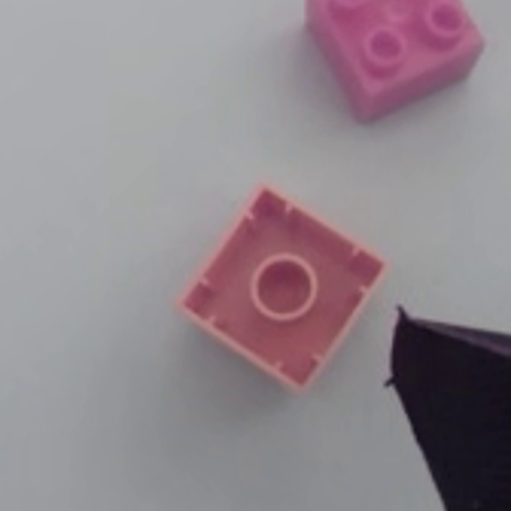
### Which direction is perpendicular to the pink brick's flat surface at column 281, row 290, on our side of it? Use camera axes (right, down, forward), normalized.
x=-0.01, y=-0.21, z=-0.98

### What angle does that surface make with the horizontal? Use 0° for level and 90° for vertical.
5°.

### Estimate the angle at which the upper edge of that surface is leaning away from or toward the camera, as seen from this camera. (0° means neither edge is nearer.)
9° away from the camera.

